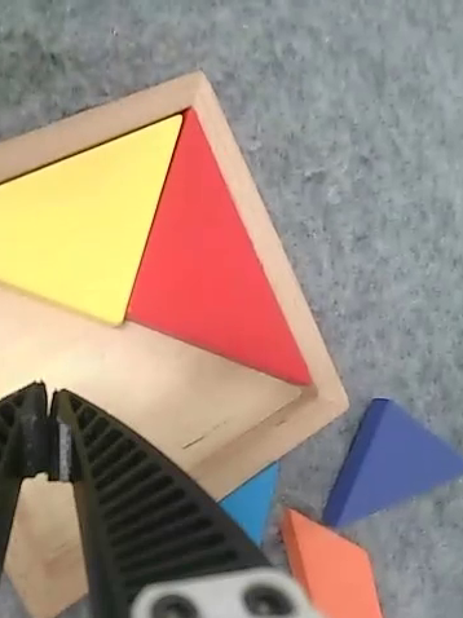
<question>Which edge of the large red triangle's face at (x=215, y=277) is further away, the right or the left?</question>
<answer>Right</answer>
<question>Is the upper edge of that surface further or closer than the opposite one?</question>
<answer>Further</answer>
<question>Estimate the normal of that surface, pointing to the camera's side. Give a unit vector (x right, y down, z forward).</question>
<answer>x=0.57, y=-0.11, z=-0.82</answer>
